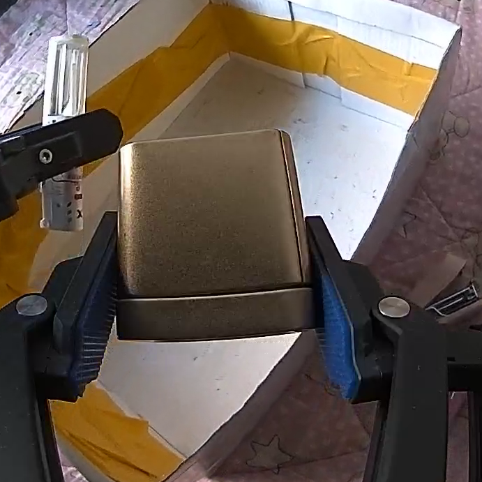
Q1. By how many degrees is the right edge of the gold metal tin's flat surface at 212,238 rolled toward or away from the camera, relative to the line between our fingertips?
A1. 6° toward the camera

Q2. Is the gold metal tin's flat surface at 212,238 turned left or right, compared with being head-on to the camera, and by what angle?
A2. 6° left

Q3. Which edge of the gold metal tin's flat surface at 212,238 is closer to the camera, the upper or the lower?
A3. the lower edge

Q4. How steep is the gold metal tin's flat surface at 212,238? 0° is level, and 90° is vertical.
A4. 16°

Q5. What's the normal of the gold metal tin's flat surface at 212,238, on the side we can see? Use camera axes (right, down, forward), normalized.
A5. x=-0.04, y=-0.15, z=-0.99

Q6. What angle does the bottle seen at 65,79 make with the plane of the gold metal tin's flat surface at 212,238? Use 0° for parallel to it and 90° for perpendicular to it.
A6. 19°

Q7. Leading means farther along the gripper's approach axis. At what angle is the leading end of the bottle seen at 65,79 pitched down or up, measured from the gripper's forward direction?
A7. 69° up

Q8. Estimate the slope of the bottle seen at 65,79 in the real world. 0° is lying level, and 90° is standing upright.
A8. 31°

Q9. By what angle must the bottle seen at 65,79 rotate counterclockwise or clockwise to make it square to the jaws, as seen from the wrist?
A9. turn it 2° counterclockwise

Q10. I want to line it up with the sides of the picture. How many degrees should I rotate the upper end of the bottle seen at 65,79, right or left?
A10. turn it 5° left

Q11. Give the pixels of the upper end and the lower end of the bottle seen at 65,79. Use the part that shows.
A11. 70,33 and 62,126

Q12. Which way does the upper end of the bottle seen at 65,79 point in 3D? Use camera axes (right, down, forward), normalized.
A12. x=0.03, y=-0.98, z=-0.18

